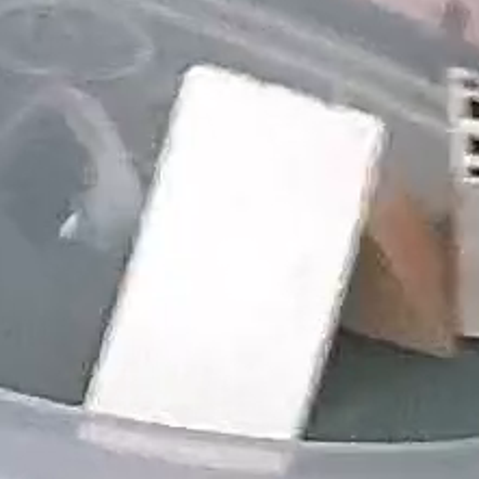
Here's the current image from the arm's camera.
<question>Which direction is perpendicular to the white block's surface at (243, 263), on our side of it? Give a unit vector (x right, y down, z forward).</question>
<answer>[0.02, -0.17, -0.98]</answer>
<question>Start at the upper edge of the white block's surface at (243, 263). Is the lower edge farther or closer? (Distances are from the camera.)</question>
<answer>Closer.</answer>
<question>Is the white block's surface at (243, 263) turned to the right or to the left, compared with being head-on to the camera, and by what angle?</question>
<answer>1 deg to the right.</answer>
